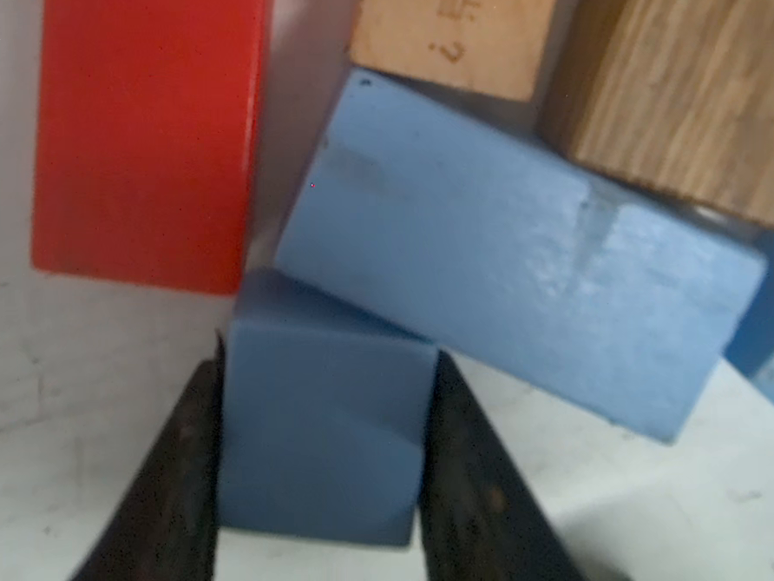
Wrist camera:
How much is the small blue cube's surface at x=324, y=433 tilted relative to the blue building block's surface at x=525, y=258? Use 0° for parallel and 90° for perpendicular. 4 degrees
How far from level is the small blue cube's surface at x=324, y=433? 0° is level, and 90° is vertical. 2 degrees
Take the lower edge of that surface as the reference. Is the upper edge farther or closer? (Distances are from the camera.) closer
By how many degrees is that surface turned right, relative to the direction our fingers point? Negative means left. 0
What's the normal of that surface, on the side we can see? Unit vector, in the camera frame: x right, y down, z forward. x=0.10, y=0.47, z=-0.88
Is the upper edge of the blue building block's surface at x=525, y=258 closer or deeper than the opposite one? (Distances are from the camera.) closer
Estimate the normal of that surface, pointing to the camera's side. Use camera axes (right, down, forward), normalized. x=0.05, y=0.51, z=-0.86
